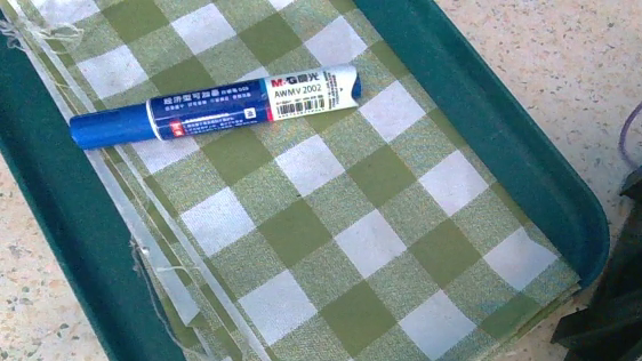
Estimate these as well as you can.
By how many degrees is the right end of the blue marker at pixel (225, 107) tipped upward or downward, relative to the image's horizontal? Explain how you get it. Ends: right (360, 82); left (72, 136)
Result: upward by 11 degrees
